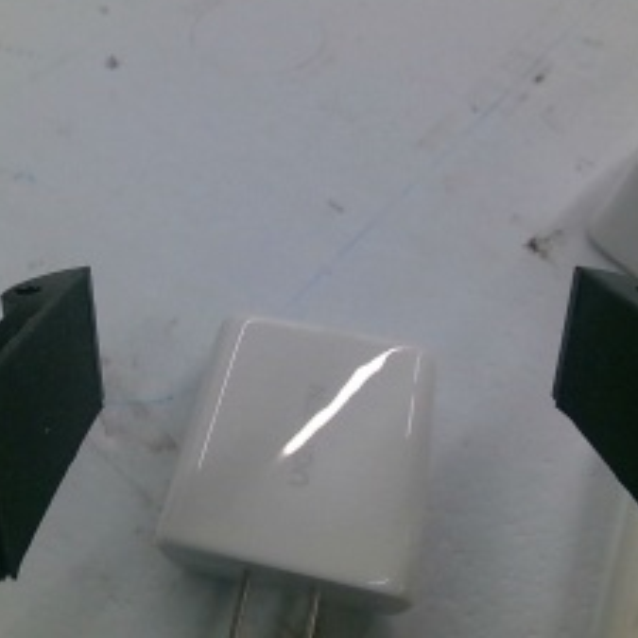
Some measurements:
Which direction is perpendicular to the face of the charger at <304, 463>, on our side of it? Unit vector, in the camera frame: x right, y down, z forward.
(0.06, -0.48, -0.87)
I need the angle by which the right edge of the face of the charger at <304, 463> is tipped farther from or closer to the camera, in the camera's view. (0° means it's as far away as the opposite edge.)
2 degrees farther.
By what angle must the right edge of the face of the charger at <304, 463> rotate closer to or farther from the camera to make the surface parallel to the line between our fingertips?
0 degrees.
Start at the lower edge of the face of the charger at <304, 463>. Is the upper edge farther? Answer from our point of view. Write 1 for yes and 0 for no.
1
